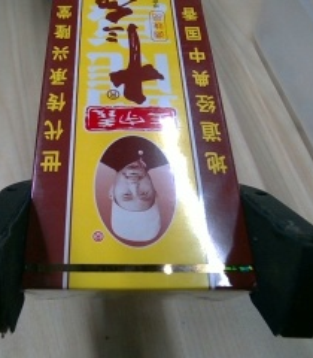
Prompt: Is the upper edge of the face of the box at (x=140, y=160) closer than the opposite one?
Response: Nope.

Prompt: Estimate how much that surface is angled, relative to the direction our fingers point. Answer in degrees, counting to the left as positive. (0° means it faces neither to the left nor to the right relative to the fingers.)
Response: 0

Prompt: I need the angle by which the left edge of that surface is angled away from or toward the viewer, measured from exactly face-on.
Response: 8° toward.

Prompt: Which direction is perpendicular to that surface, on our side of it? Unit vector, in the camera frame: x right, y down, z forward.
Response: x=0.16, y=-0.38, z=-0.91

